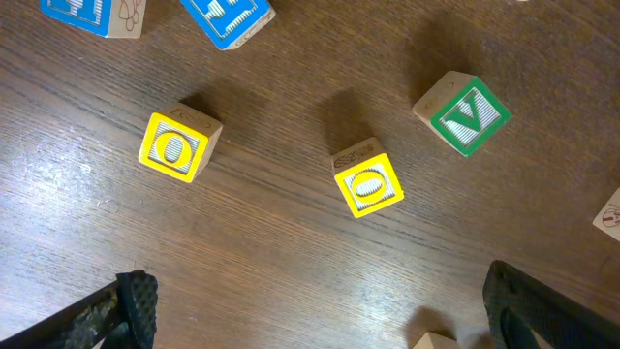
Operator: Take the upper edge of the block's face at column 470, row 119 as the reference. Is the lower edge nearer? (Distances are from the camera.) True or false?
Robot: False
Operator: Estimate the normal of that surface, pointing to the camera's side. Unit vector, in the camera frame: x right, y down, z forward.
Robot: (-0.02, 0.39, -0.92)
